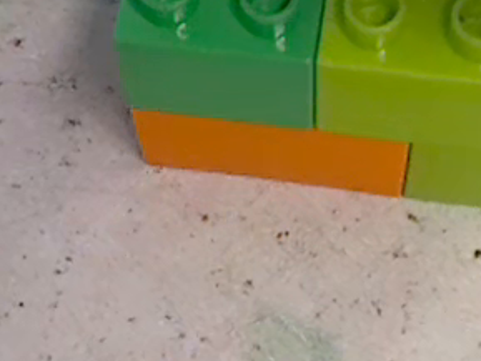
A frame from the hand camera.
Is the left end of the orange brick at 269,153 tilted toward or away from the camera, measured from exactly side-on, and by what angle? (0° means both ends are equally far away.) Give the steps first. Ends: left 131,137; right 406,170
Axis, right to left (right, down, forward): (-0.98, -0.11, 0.15)
Result: 8° away
